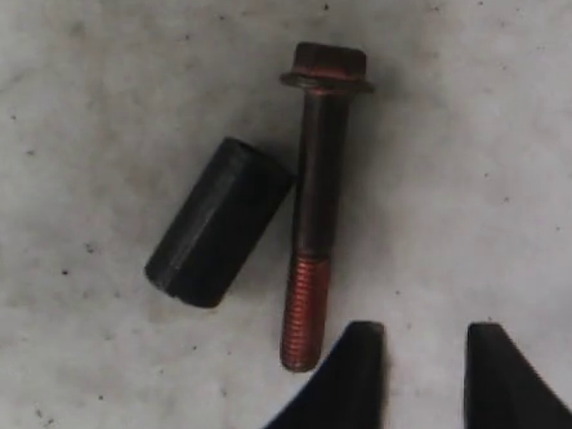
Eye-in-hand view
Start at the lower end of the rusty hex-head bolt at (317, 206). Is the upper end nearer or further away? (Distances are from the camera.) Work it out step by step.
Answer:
Ends: upper (332, 46); lower (300, 371)
Axis, lower to upper (right, down, forward): [0.08, -0.97, -0.24]
Result: nearer
